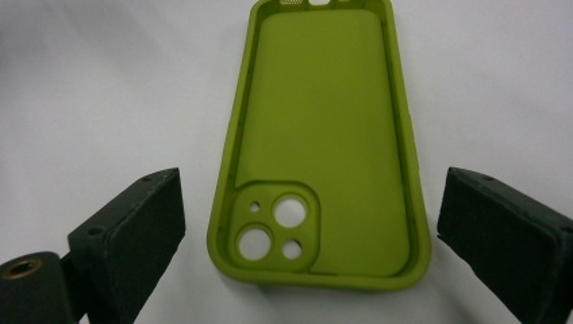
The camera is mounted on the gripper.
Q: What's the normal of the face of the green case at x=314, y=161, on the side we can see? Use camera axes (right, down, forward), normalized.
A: (-0.09, -0.46, -0.88)
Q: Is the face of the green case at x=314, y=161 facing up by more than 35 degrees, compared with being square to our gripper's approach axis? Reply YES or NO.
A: YES
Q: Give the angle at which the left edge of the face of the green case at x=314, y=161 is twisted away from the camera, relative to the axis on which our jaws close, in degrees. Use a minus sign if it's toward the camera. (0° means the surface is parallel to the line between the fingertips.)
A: 6
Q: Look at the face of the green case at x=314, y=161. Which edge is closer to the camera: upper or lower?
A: The lower edge.
